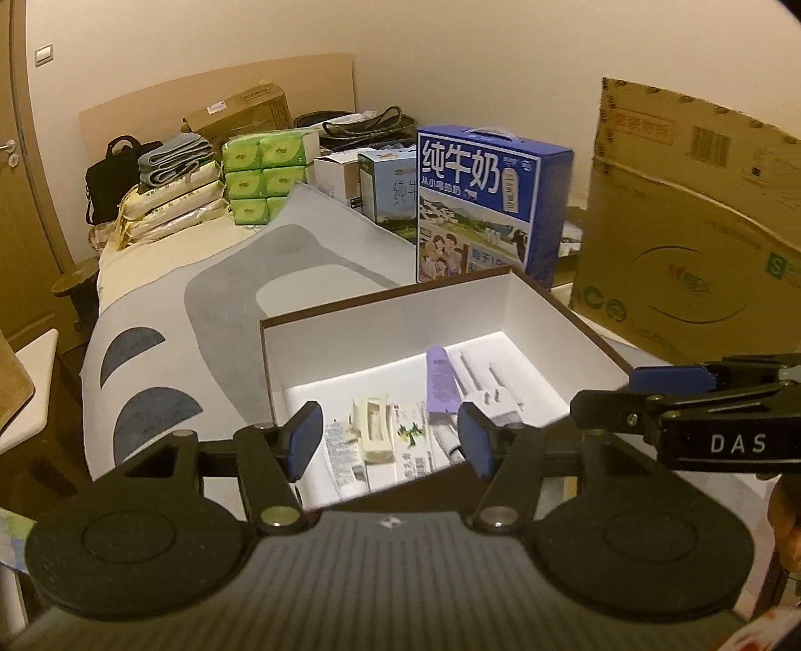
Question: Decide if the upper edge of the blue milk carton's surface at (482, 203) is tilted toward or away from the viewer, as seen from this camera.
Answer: toward the viewer

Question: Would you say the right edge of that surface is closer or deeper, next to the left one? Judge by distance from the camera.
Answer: closer

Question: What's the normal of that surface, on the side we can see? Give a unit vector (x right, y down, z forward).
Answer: (-0.75, 0.40, -0.52)

